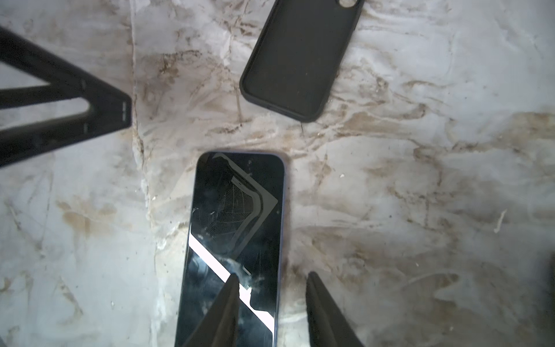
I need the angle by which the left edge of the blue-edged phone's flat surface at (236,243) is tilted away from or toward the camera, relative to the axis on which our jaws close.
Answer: away by 7 degrees
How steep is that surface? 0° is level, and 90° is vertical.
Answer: 2 degrees
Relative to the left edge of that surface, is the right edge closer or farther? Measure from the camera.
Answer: closer
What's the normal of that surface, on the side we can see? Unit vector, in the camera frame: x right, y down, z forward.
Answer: x=-0.09, y=-0.13, z=-0.99
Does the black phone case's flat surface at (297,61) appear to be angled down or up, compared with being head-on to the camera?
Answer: up
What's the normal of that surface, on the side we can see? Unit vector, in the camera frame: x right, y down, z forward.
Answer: x=-0.09, y=-0.18, z=-0.98
